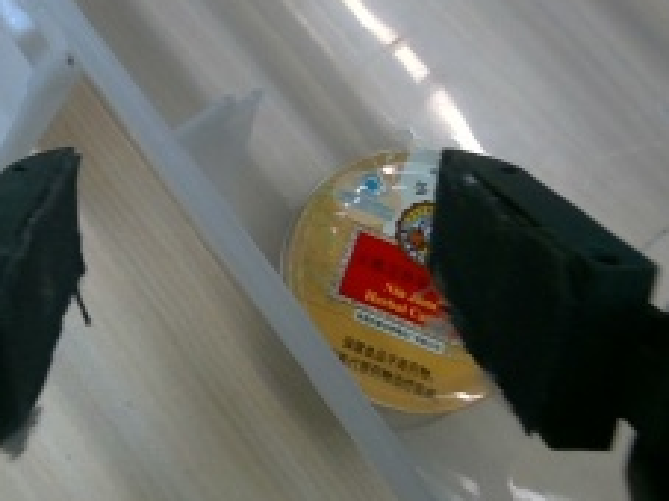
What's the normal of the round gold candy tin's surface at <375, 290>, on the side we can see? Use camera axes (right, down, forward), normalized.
(0.19, -0.05, -0.98)

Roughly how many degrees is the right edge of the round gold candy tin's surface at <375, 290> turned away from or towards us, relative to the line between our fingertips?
1 deg towards us

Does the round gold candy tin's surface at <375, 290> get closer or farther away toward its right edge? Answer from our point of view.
Farther away

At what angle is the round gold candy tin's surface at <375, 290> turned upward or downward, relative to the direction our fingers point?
29 deg upward

